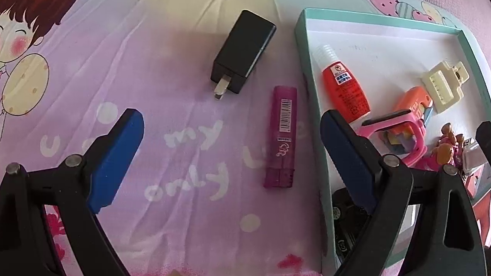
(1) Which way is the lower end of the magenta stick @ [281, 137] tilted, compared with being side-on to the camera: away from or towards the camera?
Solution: towards
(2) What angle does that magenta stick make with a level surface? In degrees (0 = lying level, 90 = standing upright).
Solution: 1°
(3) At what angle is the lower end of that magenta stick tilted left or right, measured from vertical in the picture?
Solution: left by 3°
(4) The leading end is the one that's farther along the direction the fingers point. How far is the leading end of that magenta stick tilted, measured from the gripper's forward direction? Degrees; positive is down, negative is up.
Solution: -42
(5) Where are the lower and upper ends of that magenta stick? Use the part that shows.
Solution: [278, 188] and [283, 85]
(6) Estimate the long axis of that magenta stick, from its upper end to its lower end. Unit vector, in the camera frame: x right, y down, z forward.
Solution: (-0.09, 0.98, -0.20)
